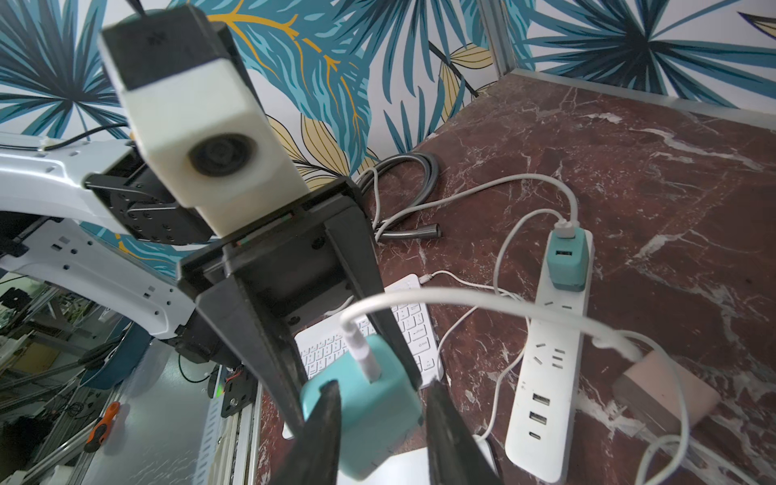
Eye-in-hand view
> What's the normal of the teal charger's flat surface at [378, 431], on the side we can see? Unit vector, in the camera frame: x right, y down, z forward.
(0.38, 0.35, -0.86)
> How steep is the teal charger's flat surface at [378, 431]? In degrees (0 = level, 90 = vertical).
82°
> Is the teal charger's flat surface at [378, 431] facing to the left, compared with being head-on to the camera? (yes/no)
no
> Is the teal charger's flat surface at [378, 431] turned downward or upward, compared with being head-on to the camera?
downward
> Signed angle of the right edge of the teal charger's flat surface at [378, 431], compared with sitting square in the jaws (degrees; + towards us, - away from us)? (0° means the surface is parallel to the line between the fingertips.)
-22
